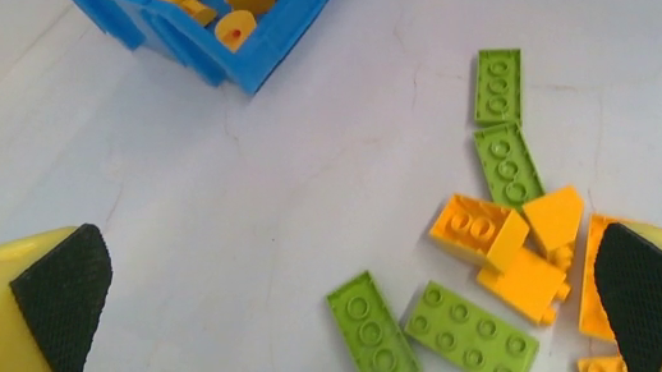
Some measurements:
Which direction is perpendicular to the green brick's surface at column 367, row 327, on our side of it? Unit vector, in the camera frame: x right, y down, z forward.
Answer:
x=-0.30, y=-0.42, z=-0.86
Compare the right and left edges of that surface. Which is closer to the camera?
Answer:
Right.
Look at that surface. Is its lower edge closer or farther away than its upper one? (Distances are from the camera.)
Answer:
Closer.
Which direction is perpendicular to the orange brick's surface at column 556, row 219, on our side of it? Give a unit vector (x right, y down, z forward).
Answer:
x=-0.30, y=-0.41, z=-0.86
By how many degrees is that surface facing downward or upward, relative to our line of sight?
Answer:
Up by 21°.
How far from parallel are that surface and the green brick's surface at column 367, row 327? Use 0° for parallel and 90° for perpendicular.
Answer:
1°.
